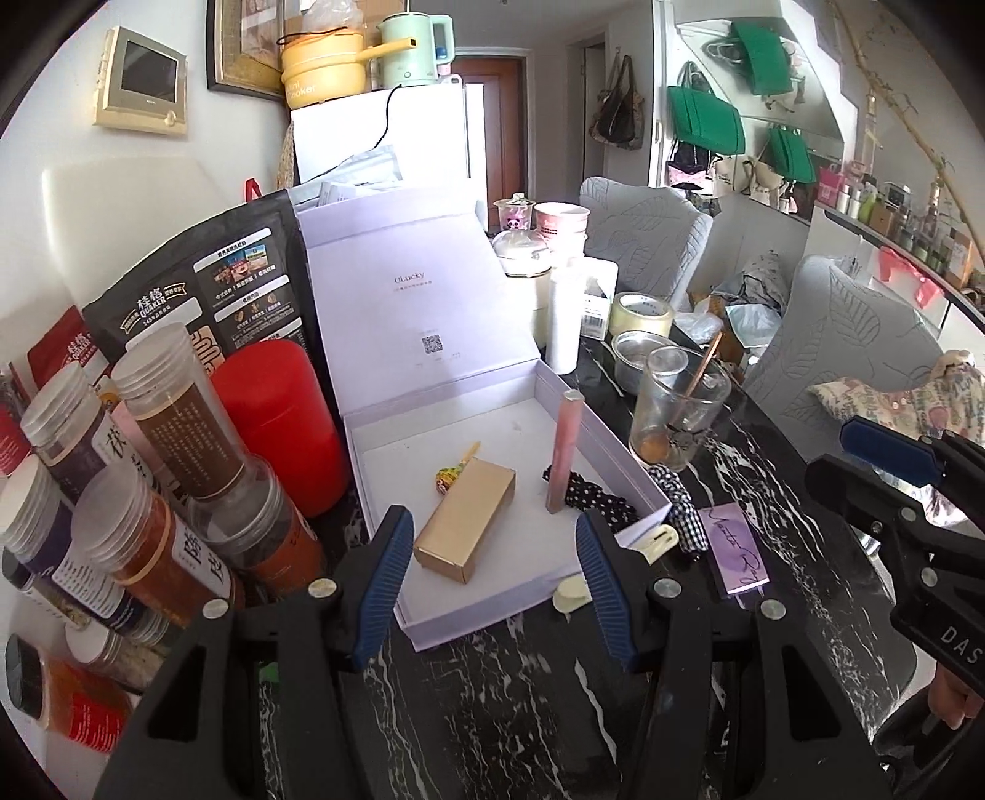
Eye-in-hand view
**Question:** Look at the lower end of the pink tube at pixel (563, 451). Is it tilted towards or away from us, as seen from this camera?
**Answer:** away from us

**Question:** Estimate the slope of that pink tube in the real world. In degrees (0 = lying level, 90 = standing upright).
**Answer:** 89°

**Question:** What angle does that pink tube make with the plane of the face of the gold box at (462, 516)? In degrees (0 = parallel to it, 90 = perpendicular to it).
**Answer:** 88°

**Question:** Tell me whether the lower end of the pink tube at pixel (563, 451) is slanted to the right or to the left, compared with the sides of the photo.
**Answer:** to the left

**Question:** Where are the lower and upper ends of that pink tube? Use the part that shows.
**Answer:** (552, 513) and (574, 389)

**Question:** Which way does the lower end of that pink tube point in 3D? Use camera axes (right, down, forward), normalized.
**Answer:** [0.02, 0.77, 0.64]

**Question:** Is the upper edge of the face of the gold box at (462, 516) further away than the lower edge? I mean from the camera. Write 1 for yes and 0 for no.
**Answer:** 1

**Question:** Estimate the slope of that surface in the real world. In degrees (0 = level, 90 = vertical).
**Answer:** 1°

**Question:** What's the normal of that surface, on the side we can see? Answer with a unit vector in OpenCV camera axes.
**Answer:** [0.00, -0.75, -0.66]

